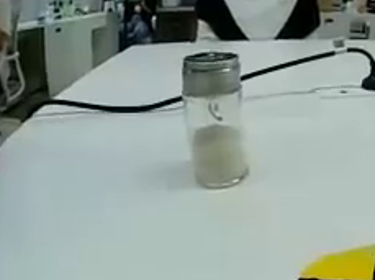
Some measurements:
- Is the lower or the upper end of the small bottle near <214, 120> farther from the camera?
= lower
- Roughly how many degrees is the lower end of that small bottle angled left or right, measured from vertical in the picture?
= 7 degrees right
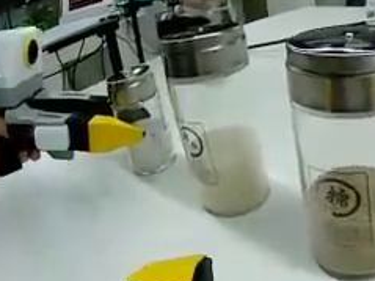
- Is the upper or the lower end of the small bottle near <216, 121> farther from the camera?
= lower
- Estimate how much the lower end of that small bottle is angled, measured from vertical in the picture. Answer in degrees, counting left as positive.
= -12
